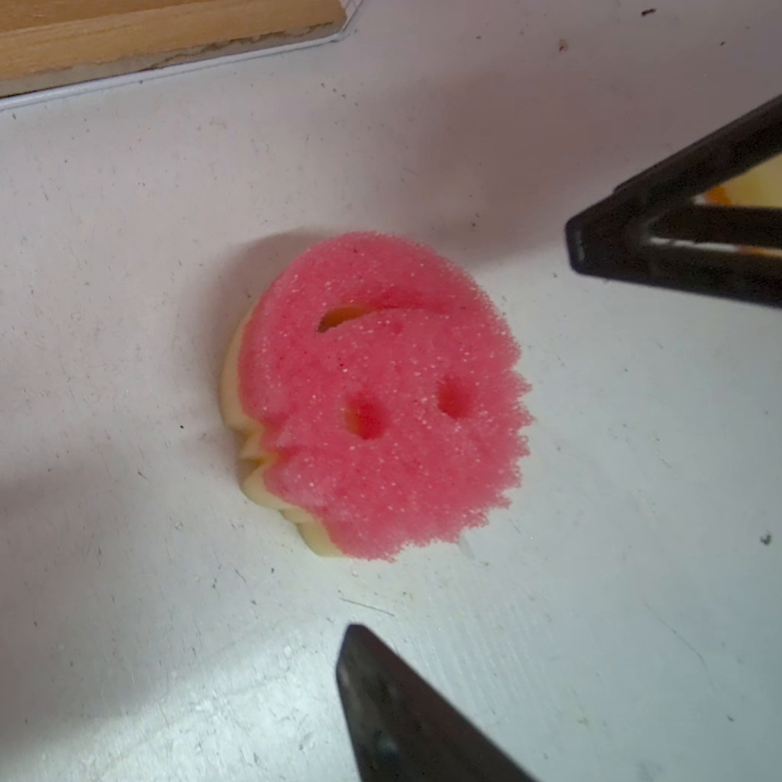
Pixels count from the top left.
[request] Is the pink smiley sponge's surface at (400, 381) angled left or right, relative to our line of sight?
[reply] right
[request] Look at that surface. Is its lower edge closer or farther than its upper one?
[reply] closer
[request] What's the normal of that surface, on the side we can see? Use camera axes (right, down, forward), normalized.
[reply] [0.59, -0.26, -0.76]
